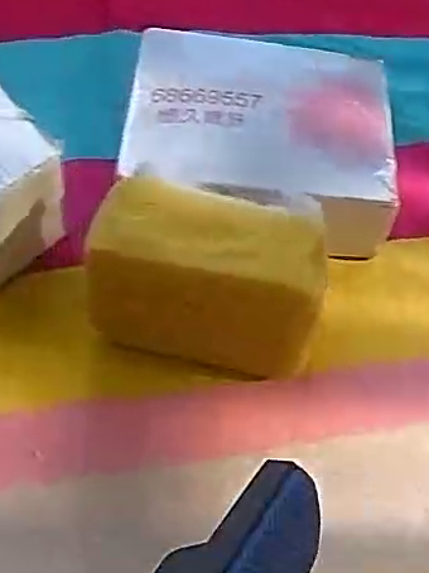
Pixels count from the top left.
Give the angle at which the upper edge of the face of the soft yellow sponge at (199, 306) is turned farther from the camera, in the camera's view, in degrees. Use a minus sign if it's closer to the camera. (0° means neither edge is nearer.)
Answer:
-55
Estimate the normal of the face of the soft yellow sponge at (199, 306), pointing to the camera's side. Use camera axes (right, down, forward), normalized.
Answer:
x=-0.19, y=0.79, z=-0.58
